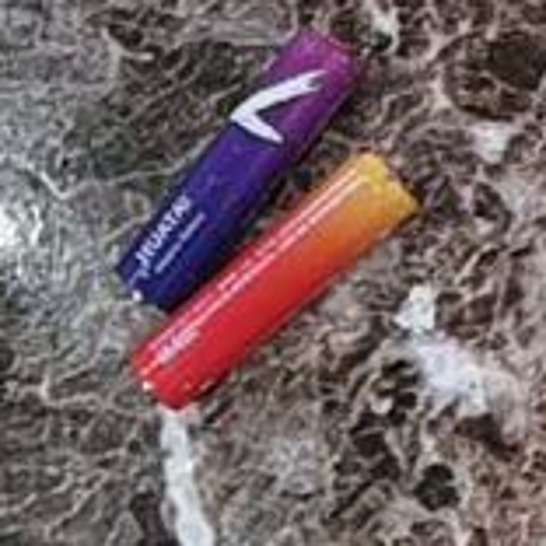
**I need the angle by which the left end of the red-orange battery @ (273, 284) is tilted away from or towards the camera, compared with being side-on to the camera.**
Away from the camera by 4 degrees

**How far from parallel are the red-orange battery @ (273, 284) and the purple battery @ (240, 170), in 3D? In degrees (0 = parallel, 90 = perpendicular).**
10 degrees

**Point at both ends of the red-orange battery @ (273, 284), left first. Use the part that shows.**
(151, 391) and (394, 176)

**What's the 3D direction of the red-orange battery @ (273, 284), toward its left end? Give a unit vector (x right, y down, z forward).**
x=-0.75, y=0.66, z=0.06

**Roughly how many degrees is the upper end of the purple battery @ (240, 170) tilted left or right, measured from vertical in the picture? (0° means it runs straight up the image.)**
Right by 37 degrees

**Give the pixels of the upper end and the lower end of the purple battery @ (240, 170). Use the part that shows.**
(336, 42) and (144, 297)

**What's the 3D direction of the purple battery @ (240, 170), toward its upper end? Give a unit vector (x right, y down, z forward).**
x=0.62, y=-0.78, z=-0.03

